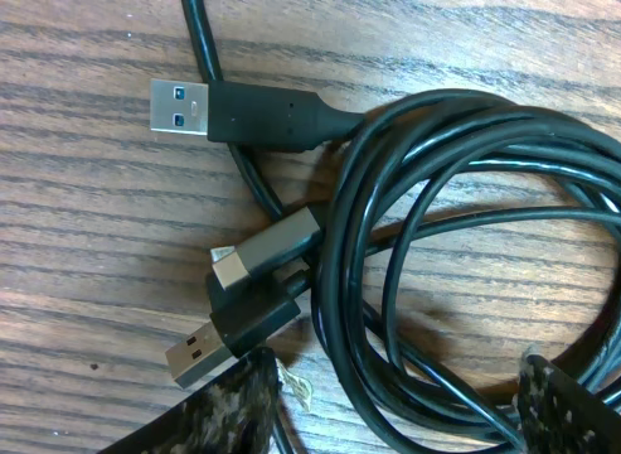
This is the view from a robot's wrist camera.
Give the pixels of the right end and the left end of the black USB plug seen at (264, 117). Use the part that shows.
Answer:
(362, 126) and (151, 107)
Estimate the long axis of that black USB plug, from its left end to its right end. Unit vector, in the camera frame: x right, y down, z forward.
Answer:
[1.00, 0.03, 0.03]
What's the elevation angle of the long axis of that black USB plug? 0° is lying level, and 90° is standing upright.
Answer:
3 deg.
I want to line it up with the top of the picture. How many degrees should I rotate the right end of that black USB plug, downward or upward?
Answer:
Turn it up by 5 deg.
